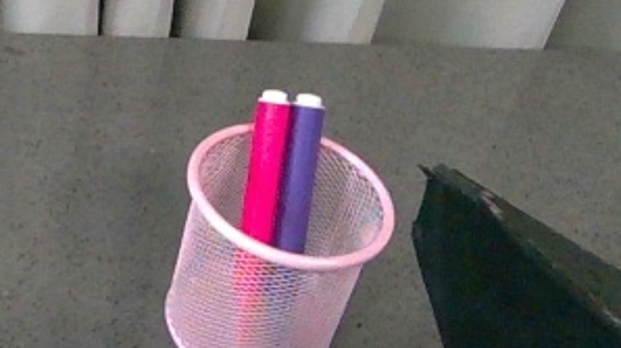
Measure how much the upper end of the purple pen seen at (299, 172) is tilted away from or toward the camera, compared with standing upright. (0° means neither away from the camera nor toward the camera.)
28 degrees away from the camera

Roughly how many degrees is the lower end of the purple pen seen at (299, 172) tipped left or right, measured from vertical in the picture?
8 degrees left

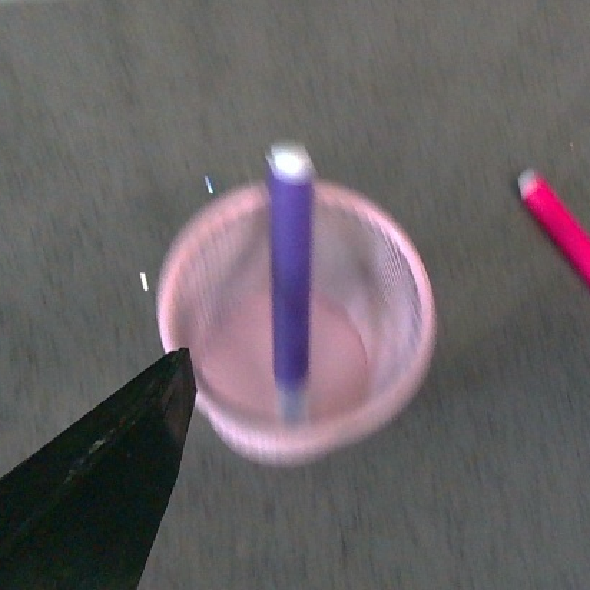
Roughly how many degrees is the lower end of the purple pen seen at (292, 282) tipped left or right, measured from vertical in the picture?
1 degree left

